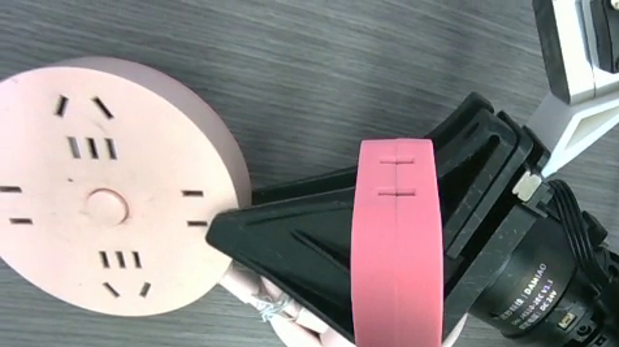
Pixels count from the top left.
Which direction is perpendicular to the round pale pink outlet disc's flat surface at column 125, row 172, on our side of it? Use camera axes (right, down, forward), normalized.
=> (-0.05, 0.27, -0.96)
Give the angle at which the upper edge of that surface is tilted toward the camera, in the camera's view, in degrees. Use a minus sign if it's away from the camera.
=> 17
